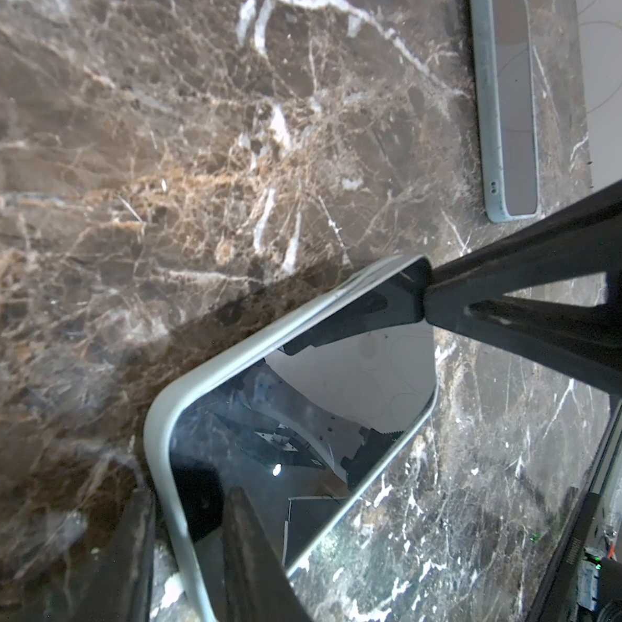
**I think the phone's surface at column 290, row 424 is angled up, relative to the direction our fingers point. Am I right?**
yes

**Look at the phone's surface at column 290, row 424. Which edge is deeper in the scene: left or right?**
the right edge

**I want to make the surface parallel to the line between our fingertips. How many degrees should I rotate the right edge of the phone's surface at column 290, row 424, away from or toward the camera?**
turn it toward the camera by 33°

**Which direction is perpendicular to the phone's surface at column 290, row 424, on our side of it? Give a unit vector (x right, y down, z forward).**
(0.80, 0.01, -0.60)

